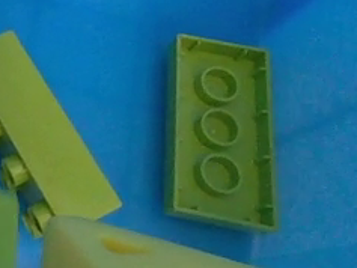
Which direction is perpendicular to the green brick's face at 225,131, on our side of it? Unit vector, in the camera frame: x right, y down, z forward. [0.36, -0.29, -0.89]
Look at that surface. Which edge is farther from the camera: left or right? Right.
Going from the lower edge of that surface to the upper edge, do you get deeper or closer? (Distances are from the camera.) Deeper.
